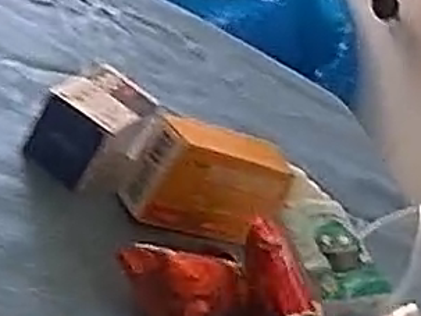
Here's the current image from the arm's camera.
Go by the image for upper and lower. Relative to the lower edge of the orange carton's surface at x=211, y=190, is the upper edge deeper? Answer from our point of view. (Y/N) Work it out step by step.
Normal (right, down, forward): (0.61, 0.52, -0.60)
Result: N
